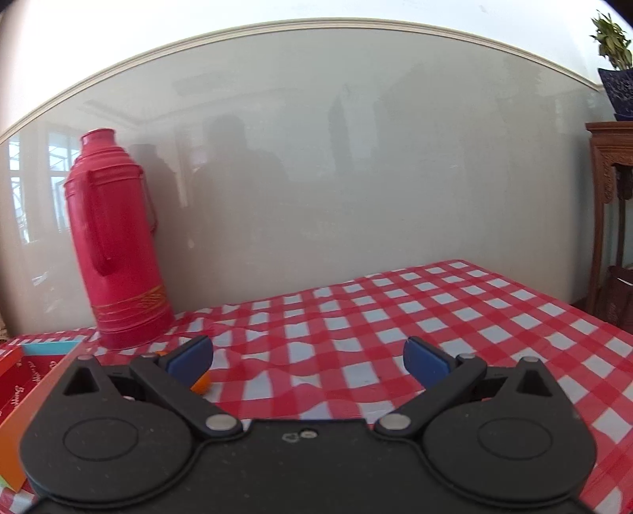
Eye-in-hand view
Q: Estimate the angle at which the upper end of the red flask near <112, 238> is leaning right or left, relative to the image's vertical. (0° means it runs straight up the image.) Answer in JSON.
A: {"direction": "left", "degrees": 13}
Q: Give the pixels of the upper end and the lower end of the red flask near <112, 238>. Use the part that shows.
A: <95, 130> and <145, 342>
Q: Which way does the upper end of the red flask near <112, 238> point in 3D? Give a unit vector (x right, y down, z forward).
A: x=-0.14, y=-0.96, z=-0.26
